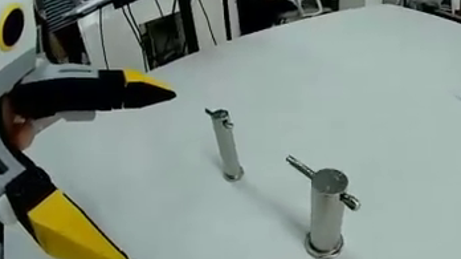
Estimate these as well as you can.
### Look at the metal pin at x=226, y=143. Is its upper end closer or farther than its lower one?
Closer

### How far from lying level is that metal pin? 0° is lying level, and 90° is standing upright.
89 degrees

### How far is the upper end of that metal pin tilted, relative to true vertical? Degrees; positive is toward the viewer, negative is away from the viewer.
1

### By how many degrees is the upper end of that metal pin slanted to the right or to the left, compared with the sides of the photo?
13 degrees to the left

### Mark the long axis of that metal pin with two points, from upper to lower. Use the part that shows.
x=218, y=106 and x=234, y=180

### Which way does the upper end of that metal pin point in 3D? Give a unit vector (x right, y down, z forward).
[-0.16, -0.81, -0.57]

